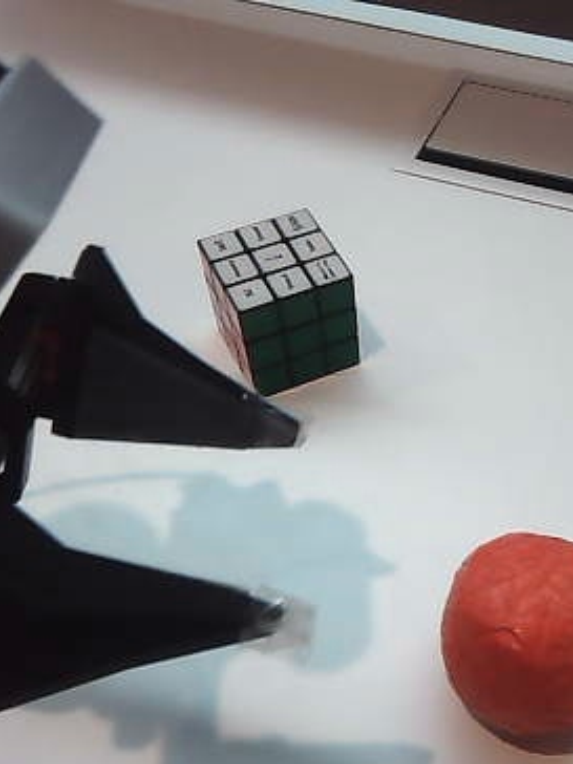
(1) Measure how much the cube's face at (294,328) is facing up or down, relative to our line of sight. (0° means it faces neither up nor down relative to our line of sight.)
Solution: Down by 40 degrees
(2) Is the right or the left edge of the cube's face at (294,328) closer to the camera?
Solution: Left
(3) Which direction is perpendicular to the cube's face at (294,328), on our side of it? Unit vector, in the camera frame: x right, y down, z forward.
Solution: (0.31, 0.64, -0.70)
